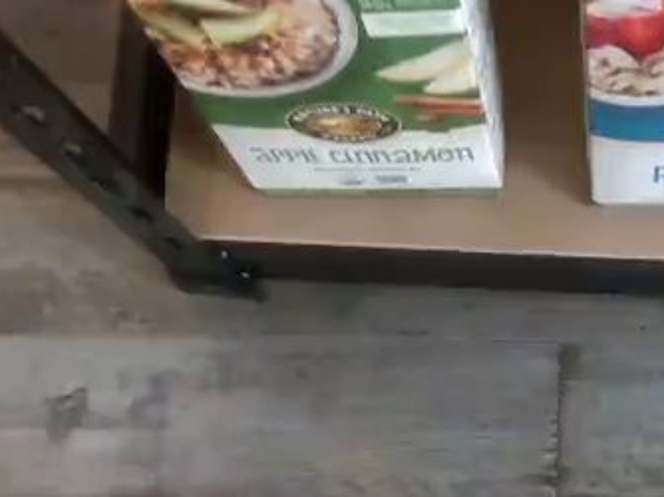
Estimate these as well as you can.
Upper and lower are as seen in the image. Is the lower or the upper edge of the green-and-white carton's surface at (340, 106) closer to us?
upper
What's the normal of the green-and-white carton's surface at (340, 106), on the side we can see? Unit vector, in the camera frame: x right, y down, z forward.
[-0.04, 0.94, -0.34]
